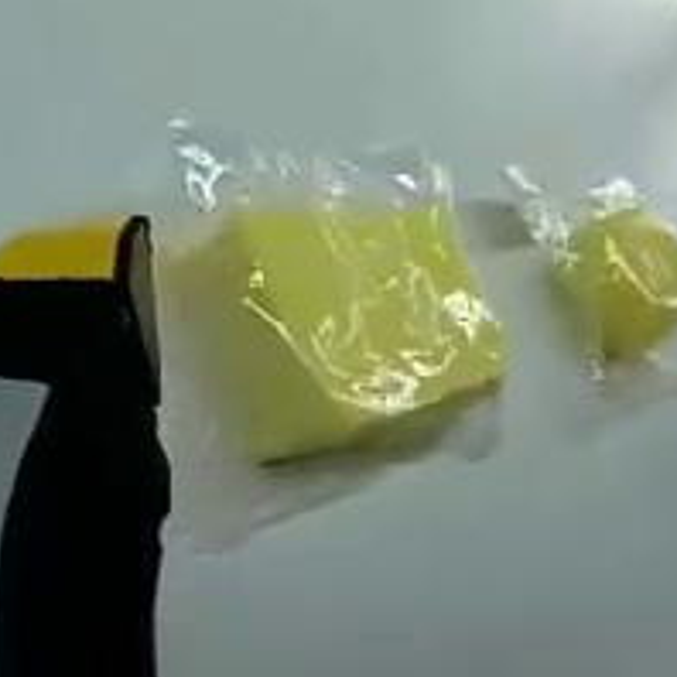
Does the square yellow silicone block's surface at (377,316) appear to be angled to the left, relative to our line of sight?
No.
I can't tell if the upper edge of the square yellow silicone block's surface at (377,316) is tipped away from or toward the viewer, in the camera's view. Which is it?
Away.
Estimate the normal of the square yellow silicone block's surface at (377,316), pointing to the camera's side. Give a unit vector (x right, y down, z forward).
[0.56, -0.35, -0.75]
